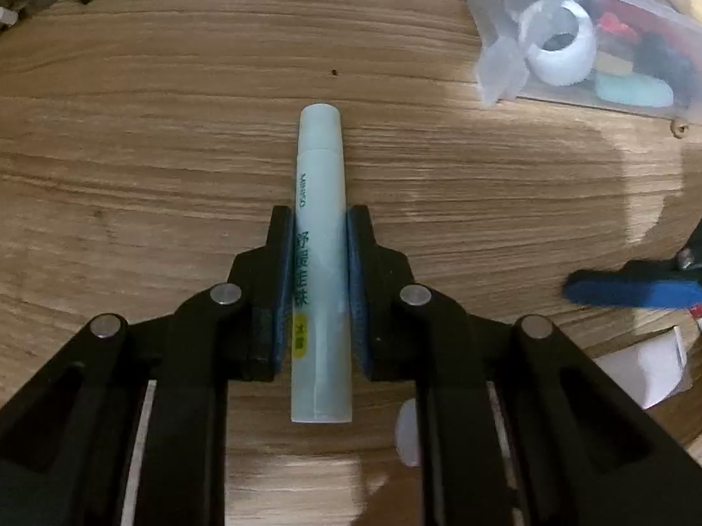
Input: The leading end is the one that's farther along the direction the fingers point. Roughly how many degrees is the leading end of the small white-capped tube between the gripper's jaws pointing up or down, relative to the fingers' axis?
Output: up by 36°
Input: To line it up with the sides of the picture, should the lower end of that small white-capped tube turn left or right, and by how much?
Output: 0°
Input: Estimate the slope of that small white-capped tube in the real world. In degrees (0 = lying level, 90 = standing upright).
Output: 2°
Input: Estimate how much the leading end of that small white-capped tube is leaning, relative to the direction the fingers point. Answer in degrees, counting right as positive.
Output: 0
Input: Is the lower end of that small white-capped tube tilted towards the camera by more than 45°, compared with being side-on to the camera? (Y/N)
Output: N
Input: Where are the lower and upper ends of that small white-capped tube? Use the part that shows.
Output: 321,423 and 318,104
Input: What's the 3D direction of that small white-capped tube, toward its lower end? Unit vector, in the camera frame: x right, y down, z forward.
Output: x=0.04, y=0.95, z=-0.31
